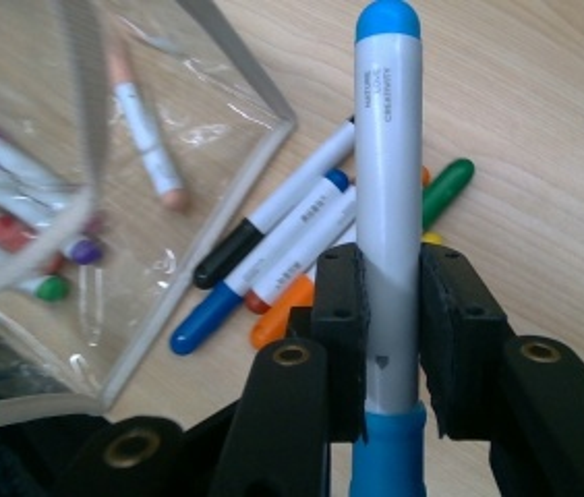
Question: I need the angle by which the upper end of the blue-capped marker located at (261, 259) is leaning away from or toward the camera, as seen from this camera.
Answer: toward by 5 degrees

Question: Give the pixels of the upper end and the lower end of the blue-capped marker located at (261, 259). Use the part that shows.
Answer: (343, 173) and (173, 351)

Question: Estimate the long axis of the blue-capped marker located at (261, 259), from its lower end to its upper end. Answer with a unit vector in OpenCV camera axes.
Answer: [0.68, -0.73, -0.02]

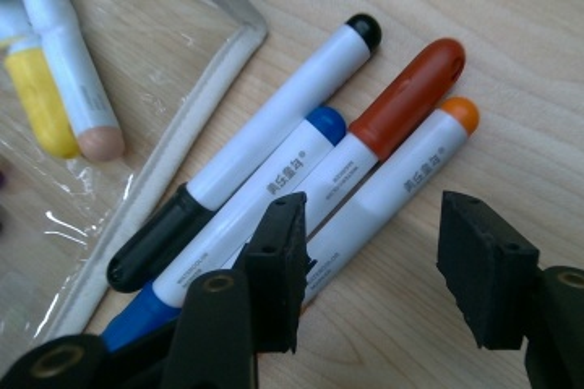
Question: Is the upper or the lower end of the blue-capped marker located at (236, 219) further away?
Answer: lower

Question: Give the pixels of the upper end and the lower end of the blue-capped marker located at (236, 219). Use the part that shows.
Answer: (337, 113) and (113, 350)

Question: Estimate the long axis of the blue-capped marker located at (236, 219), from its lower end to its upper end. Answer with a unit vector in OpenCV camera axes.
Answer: [0.68, -0.72, -0.14]

